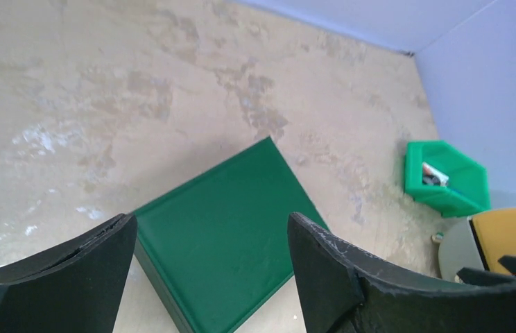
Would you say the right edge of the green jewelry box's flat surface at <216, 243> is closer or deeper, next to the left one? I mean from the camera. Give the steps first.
Normal (right, down, forward): x=0.47, y=-0.33, z=-0.82
Result: Deeper
